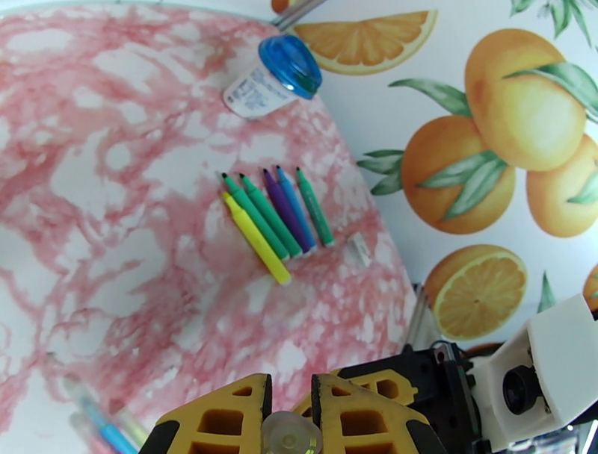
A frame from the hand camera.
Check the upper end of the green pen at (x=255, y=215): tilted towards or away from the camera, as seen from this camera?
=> Towards the camera.
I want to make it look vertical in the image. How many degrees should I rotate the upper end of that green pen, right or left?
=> Turn it 37 degrees right.
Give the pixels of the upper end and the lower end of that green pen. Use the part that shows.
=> (x=222, y=173) and (x=287, y=258)
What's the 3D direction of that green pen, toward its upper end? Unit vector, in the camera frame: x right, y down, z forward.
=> [-0.57, -0.78, -0.25]
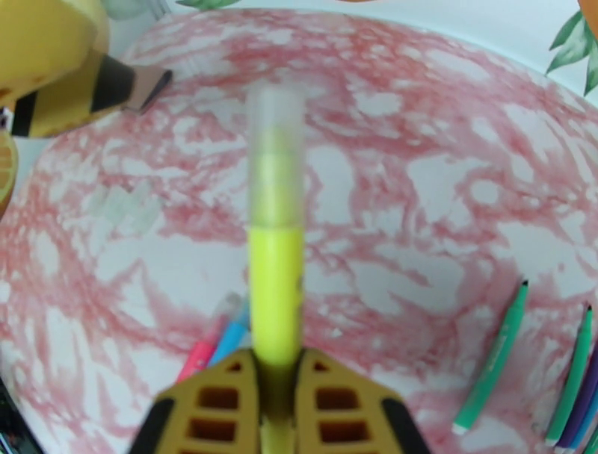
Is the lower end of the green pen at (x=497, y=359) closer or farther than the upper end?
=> Closer.
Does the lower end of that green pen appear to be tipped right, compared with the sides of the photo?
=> No.
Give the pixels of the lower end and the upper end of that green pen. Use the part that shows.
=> (x=456, y=434) and (x=525, y=280)
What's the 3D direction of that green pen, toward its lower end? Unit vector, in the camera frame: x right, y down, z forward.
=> [-0.52, 0.81, -0.27]
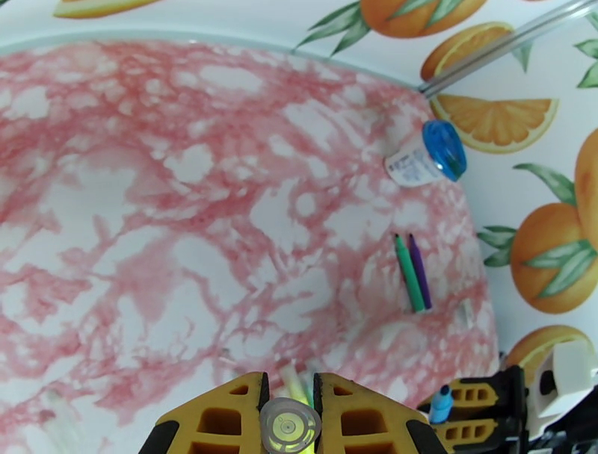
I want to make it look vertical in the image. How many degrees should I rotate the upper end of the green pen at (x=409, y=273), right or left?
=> Turn it 17 degrees right.
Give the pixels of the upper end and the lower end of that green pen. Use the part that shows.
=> (x=396, y=234) and (x=420, y=312)
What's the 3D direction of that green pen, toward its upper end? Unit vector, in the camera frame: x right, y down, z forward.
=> [-0.33, -0.94, 0.09]
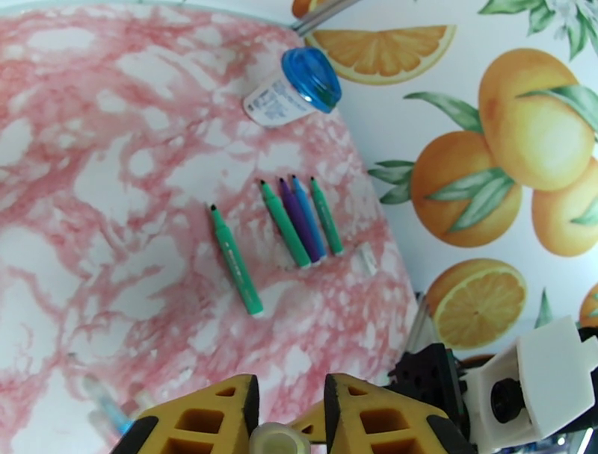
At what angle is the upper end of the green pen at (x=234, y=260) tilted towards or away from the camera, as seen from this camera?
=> 5 degrees towards the camera.
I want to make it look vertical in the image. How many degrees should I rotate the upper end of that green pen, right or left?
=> Turn it 23 degrees right.
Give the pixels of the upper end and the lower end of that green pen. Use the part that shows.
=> (x=211, y=204) and (x=257, y=314)
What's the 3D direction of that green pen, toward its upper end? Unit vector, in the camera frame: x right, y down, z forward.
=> [-0.37, -0.93, -0.06]
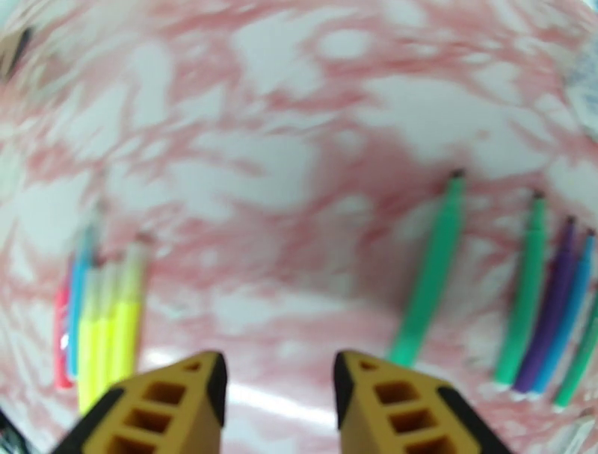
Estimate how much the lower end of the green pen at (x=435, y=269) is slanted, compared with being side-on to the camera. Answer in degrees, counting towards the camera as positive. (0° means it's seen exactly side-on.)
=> 5
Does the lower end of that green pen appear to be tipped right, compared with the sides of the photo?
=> No.
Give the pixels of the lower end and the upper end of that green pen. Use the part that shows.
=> (x=397, y=364) and (x=461, y=169)
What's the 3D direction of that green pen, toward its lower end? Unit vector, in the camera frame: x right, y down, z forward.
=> [-0.34, 0.94, -0.06]
